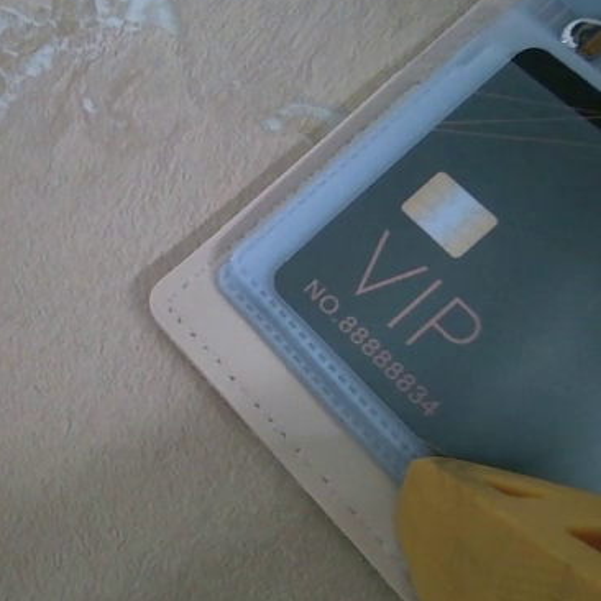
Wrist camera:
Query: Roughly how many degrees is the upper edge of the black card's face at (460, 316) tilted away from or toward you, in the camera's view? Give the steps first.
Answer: Normal (right, down, forward): [0.10, -0.06, -0.99]
Result: Away by 2 degrees.
